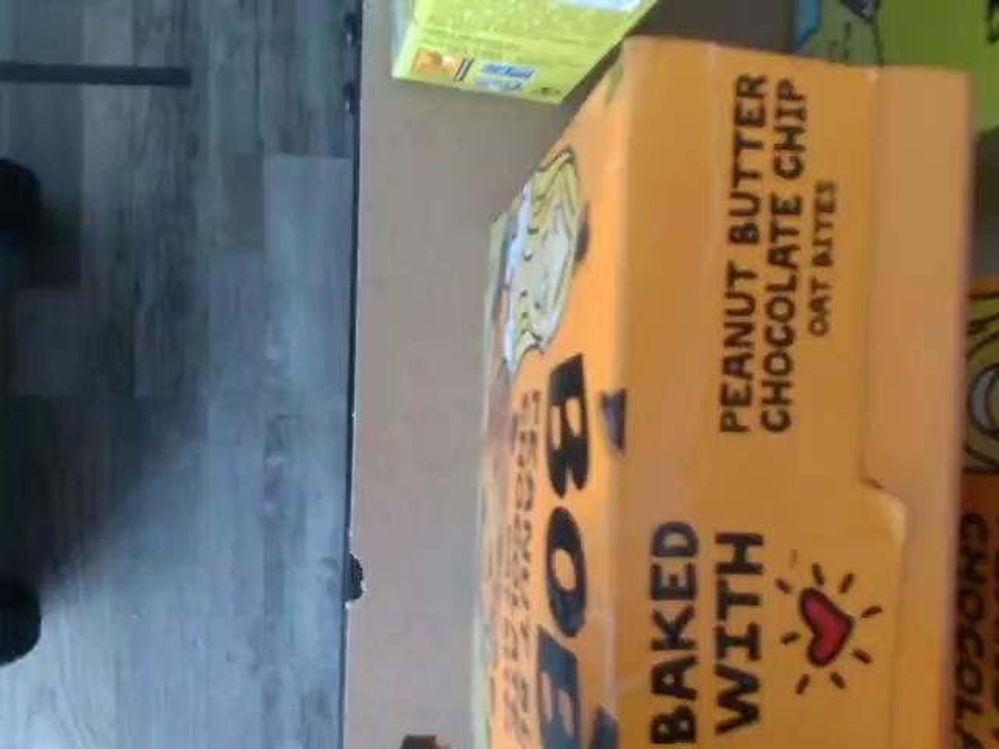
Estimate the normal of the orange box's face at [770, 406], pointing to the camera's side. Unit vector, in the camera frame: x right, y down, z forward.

[0.12, 0.00, -0.99]

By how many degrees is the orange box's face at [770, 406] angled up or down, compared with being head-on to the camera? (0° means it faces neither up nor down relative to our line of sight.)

Down by 2 degrees.

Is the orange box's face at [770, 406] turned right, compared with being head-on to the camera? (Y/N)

Y

